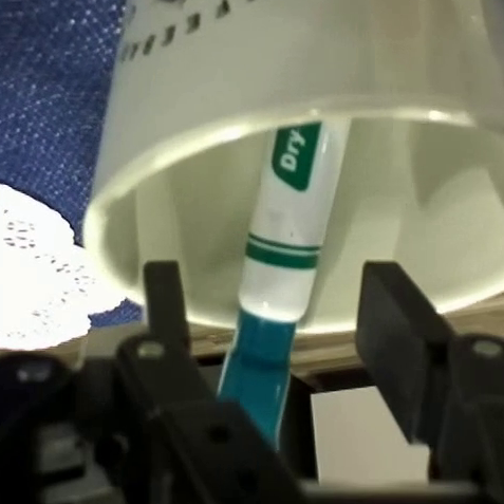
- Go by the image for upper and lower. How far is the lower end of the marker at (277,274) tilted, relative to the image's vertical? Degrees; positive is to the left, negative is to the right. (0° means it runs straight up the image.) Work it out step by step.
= Ends: lower (241,436); upper (313,114)
Result: 12
